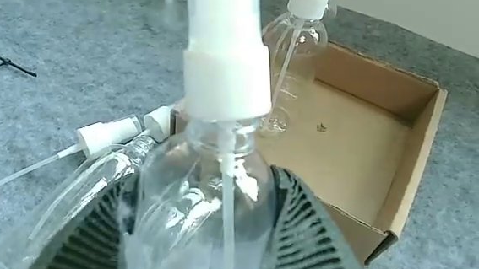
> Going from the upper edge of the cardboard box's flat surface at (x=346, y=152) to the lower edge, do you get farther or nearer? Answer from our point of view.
nearer
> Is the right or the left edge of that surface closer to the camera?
the left edge
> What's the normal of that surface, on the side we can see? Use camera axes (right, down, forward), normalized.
x=0.12, y=-0.66, z=-0.74
